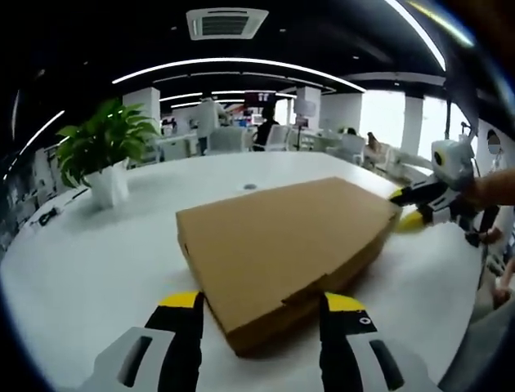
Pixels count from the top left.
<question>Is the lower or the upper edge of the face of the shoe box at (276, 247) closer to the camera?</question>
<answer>the lower edge</answer>
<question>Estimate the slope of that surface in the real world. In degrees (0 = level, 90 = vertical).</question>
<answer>3°</answer>
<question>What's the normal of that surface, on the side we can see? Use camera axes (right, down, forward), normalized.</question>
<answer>x=0.05, y=-0.90, z=-0.44</answer>
